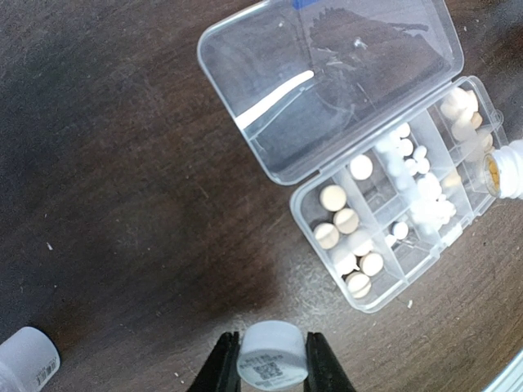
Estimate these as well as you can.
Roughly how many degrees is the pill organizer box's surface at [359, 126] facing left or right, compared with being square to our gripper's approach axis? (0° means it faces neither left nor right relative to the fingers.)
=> 7 degrees right
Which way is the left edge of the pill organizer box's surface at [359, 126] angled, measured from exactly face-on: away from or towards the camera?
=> towards the camera
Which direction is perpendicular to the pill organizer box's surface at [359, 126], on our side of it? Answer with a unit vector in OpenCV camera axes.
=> (0.07, 0.04, -1.00)
